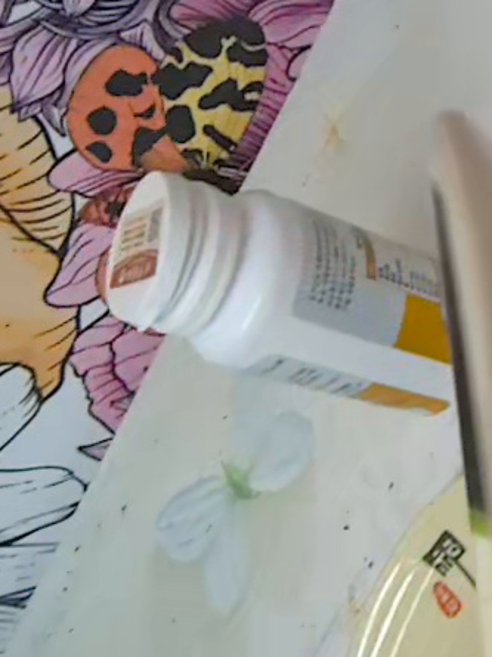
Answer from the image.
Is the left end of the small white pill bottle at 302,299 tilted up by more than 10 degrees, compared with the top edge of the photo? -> yep
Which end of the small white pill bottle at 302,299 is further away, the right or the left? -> right
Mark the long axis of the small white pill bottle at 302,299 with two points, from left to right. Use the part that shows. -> 113,234 and 467,356
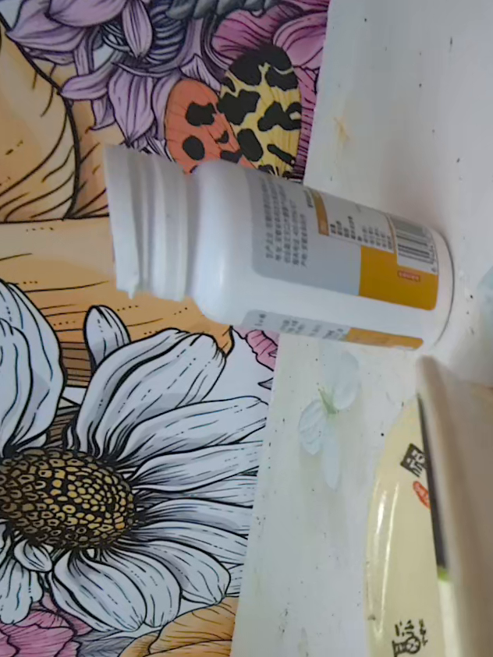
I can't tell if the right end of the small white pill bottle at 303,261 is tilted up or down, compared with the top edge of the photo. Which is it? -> down
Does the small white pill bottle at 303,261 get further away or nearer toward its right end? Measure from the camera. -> further away
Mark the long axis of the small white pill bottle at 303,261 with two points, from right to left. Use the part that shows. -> 452,293 and 106,221
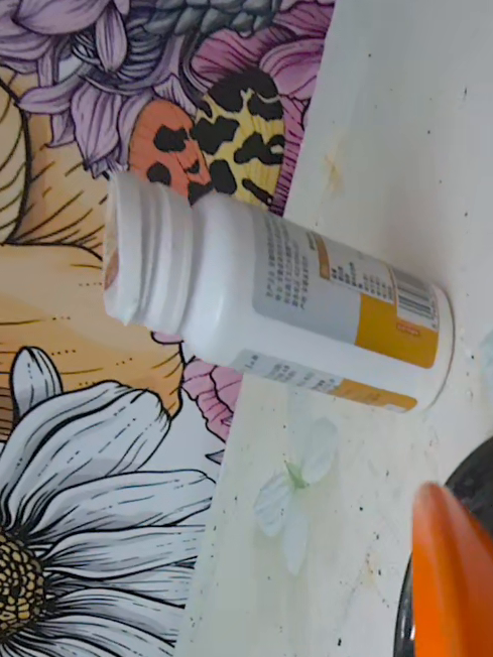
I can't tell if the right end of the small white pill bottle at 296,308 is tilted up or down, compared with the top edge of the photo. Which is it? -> down
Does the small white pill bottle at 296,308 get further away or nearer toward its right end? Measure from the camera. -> further away
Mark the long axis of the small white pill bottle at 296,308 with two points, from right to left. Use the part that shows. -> 449,364 and 103,238
